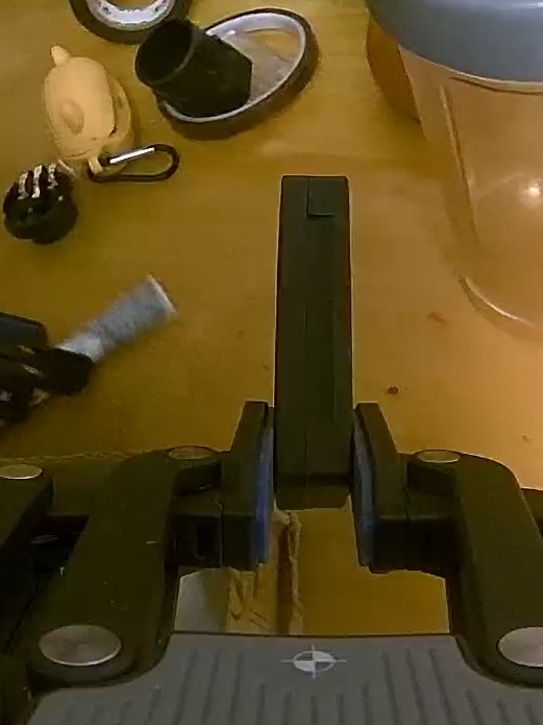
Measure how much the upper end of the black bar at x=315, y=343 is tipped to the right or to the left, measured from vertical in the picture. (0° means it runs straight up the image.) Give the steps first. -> Ends: upper x=317, y=175; lower x=312, y=509
Result: 1 degree right
